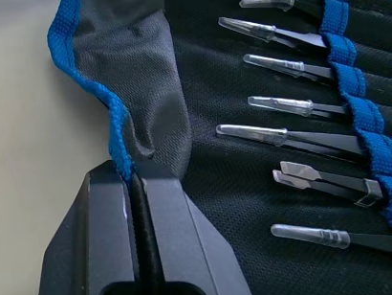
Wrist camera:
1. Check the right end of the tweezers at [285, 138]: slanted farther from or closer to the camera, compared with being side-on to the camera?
farther
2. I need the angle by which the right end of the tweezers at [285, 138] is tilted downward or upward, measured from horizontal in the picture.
down by 8°
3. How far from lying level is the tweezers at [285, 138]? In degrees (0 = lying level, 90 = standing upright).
1°
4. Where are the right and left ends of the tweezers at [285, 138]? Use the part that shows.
[365, 150] and [216, 128]
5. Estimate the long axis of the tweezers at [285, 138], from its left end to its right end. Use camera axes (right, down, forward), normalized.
[0.94, 0.14, 0.32]
